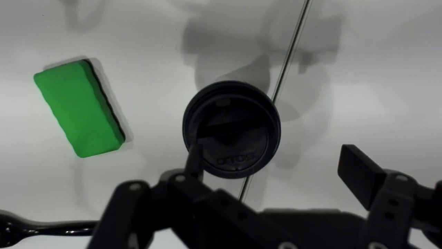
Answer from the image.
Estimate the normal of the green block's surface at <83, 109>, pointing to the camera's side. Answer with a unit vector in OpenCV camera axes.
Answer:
[0.03, 0.39, -0.92]
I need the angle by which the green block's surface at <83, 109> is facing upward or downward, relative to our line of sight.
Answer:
22 degrees down.
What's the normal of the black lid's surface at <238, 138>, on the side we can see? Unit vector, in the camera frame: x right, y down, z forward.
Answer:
[-0.03, 0.30, -0.95]
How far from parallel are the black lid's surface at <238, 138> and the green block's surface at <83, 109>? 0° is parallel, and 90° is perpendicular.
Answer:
6 degrees.
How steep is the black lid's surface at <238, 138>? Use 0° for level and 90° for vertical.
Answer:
6 degrees.
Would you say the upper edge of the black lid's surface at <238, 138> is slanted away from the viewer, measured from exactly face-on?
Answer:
No.
